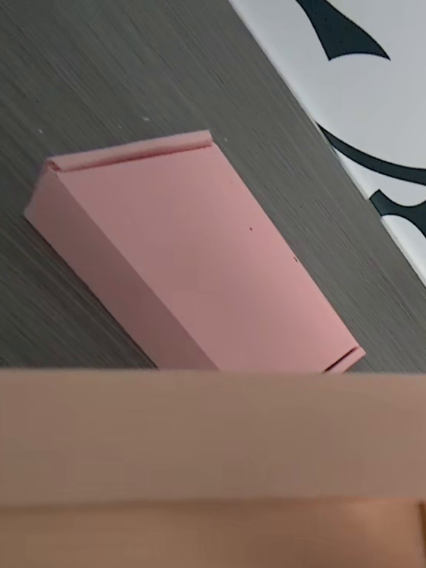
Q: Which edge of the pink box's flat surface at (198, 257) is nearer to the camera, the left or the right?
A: left
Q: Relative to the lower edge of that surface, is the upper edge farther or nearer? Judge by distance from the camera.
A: farther
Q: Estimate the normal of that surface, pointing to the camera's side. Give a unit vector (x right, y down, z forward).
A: [0.43, -0.47, -0.77]
